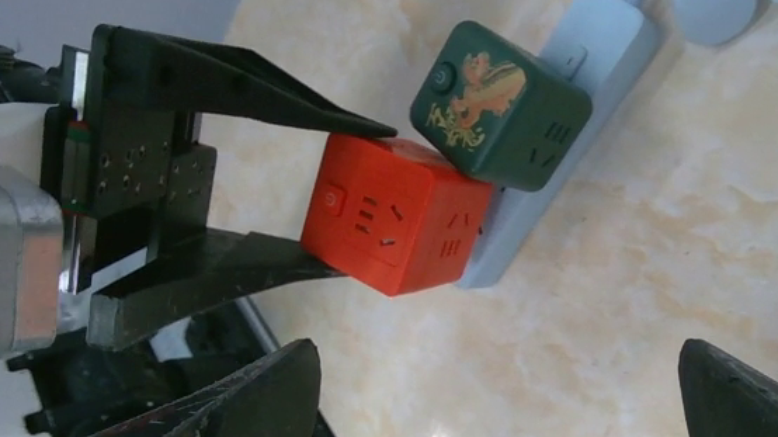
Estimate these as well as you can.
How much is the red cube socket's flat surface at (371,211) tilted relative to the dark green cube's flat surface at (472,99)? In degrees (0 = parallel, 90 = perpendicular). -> 15 deg
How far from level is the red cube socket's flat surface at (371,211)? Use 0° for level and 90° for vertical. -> 15 deg
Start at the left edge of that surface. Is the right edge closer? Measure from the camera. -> yes
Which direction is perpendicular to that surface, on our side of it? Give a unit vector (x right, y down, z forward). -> x=-0.55, y=0.06, z=-0.83
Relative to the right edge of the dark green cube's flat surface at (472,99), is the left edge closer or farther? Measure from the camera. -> farther
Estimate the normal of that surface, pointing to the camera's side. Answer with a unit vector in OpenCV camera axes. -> x=-0.71, y=-0.09, z=-0.70
